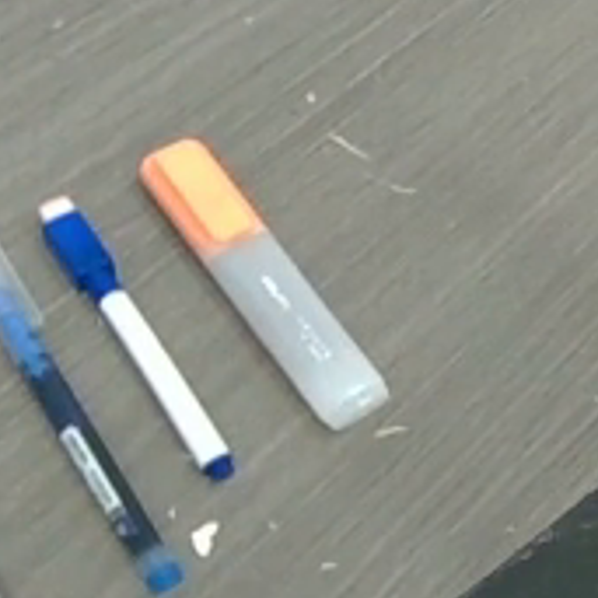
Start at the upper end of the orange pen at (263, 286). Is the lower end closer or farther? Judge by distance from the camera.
closer
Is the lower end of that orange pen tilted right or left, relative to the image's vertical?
right
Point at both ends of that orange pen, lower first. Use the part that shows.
(364, 419) and (157, 148)
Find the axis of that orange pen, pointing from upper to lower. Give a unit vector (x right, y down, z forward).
[0.55, 0.75, -0.36]
